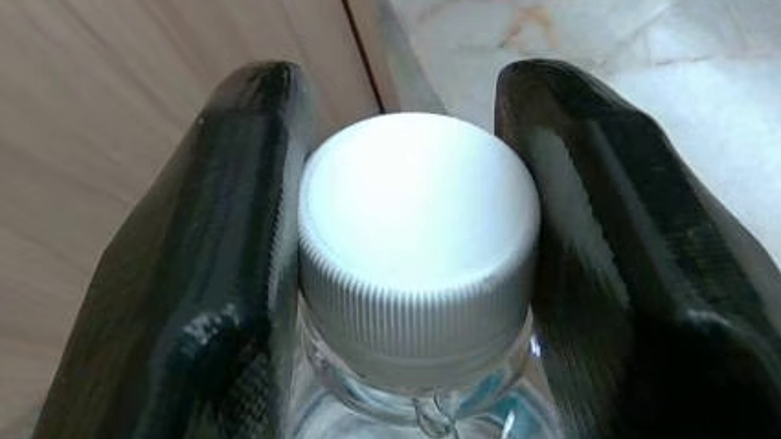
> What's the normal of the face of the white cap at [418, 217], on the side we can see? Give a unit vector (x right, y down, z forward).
[-0.05, -0.63, -0.77]
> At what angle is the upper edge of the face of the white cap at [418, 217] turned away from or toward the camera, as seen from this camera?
away from the camera by 39°
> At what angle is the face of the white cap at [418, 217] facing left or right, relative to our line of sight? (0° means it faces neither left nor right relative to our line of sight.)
left by 2°
